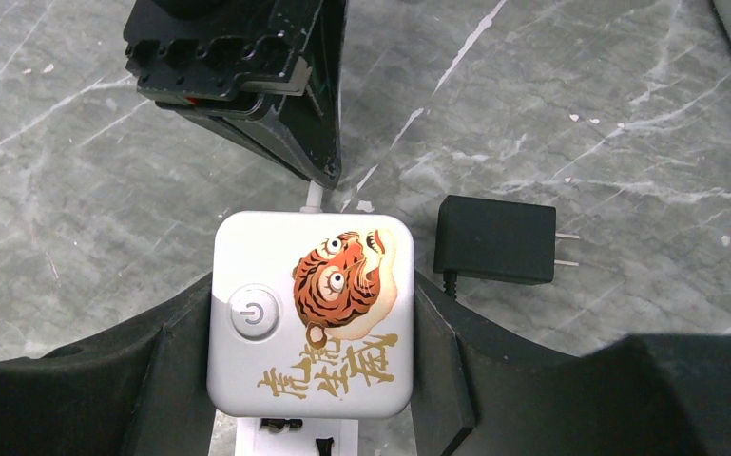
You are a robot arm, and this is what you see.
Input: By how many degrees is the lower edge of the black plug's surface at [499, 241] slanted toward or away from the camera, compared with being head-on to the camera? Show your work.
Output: Normal (right, down, forward): (0.01, -0.18, -0.98)
Result: Toward by 9°
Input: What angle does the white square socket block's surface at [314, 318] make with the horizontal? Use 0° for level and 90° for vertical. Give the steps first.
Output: Normal (right, down, forward): (0.07, -0.10, -0.99)
Up: (0.01, -0.20, -0.98)
Result: 6°
